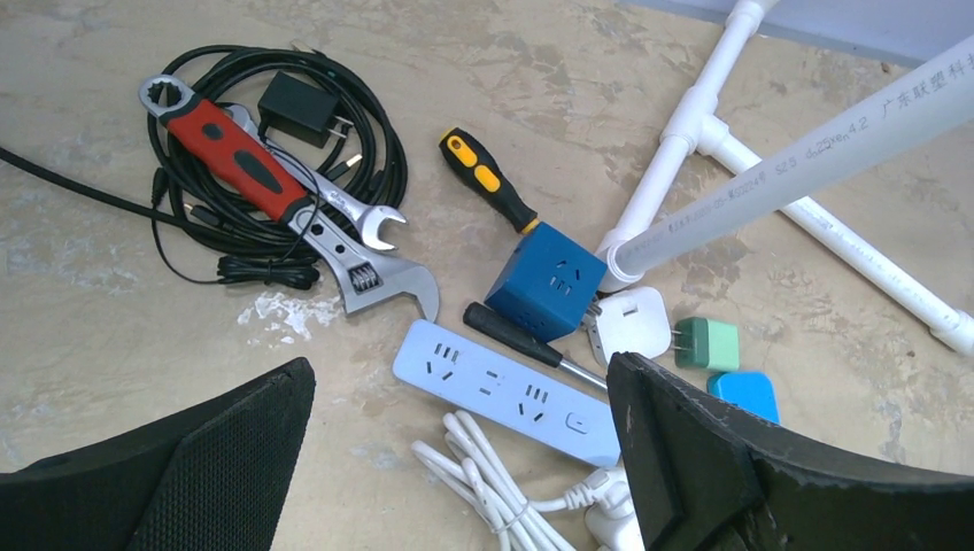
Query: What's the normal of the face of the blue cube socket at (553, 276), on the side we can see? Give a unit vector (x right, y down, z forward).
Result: [0.25, -0.26, -0.93]
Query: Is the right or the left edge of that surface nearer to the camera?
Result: left
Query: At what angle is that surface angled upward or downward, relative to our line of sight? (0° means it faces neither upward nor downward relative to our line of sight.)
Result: 16 degrees up
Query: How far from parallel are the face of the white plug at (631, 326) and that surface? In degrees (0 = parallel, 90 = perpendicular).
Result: 12 degrees
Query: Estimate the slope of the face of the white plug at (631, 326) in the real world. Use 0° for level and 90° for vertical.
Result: 13 degrees
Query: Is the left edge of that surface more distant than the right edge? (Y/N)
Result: N
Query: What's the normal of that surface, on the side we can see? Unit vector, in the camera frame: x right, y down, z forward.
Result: [0.32, -0.06, -0.94]
